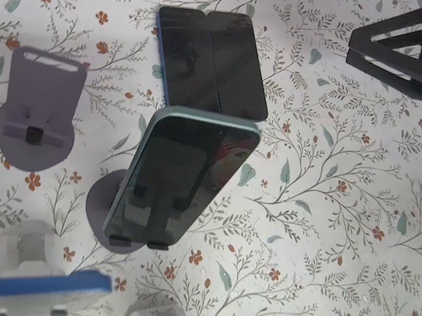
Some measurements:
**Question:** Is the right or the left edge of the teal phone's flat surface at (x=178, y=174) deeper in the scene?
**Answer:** Right.

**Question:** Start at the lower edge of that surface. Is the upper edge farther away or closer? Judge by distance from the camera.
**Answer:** Closer.

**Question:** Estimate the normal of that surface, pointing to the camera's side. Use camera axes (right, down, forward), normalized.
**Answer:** (0.20, 0.76, -0.62)

